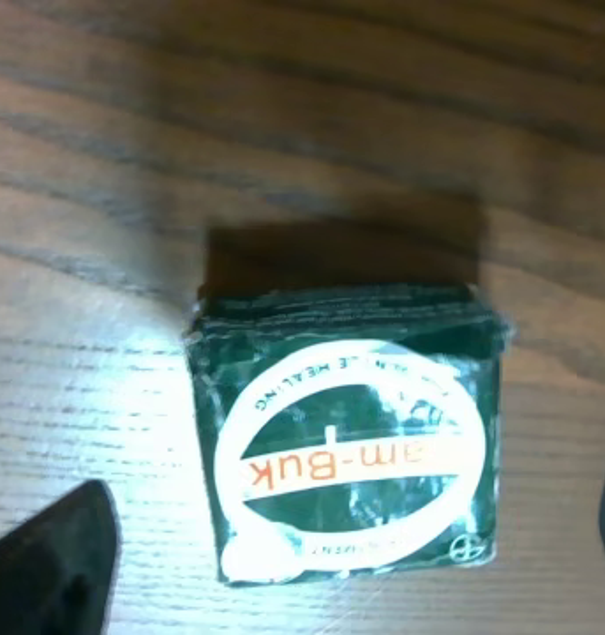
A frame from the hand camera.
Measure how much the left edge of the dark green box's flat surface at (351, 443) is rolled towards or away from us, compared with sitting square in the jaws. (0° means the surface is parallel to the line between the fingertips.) towards by 4°
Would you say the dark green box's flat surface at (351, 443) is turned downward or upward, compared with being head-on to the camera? down
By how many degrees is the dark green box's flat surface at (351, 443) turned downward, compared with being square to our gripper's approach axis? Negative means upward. -12
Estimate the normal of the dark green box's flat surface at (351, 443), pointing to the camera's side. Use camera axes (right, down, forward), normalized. x=-0.01, y=0.21, z=-0.98
